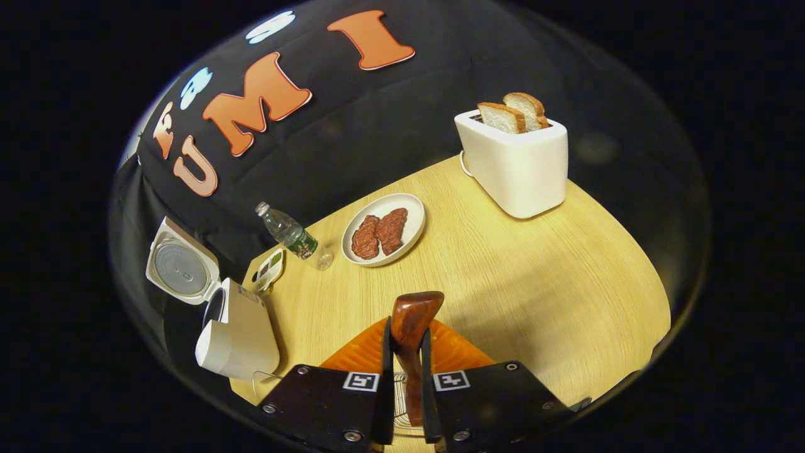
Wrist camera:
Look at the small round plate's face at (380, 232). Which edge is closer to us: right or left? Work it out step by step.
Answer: Normal (right, down, forward): (-0.38, -0.63, -0.68)
Result: The right edge.
